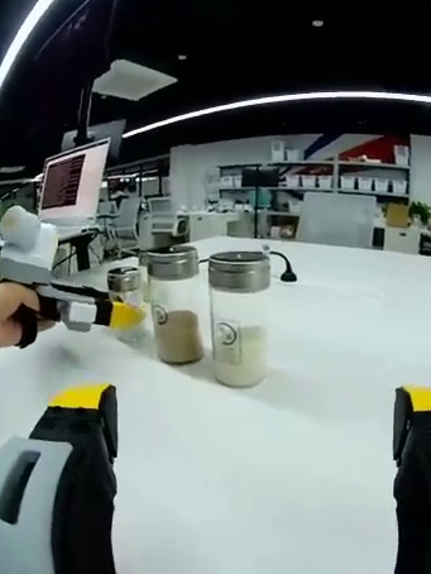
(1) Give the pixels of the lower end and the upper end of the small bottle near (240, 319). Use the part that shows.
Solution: (242, 387) and (239, 252)
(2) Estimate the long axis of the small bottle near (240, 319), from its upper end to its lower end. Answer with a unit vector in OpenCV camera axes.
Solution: (0.04, 0.96, 0.28)
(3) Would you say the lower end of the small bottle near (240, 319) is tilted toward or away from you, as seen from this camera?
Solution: Away from me.
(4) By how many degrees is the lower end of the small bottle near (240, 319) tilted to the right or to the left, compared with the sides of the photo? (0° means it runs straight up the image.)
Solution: To the right by 1 degree.
